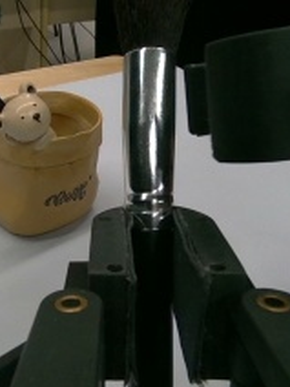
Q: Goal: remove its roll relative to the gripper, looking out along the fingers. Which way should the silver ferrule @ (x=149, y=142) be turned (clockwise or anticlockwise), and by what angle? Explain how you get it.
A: Ends: upper (x=148, y=48); lower (x=151, y=229)
Axis, lower to upper (right, down, forward): (-0.02, -1.00, 0.03)
Fingers: (-0.08, -0.24, 0.97)
Result: Turn it 1 deg clockwise
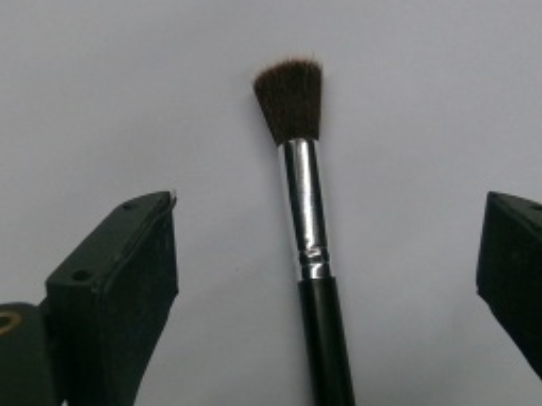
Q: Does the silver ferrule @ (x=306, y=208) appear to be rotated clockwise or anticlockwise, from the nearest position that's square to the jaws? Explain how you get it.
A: Ends: upper (x=295, y=139); lower (x=316, y=278)
Axis, lower to upper (right, down, forward): (-0.12, -0.95, 0.29)
Fingers: (0.02, -0.32, 0.95)
Result: Anticlockwise
